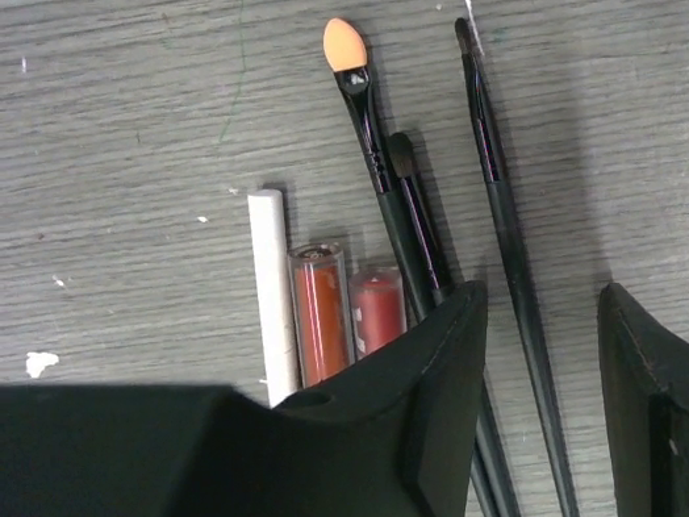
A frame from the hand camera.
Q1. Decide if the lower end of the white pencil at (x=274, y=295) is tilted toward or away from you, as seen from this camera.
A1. Away from me

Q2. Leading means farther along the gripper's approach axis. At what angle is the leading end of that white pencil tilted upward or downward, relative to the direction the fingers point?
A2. Upward by 58°

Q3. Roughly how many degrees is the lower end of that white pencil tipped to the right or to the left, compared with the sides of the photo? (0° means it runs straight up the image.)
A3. To the right by 6°

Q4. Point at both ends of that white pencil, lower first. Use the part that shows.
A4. (x=285, y=403) and (x=264, y=188)

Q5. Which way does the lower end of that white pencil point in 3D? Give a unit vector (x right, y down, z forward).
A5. [0.05, 0.93, 0.37]

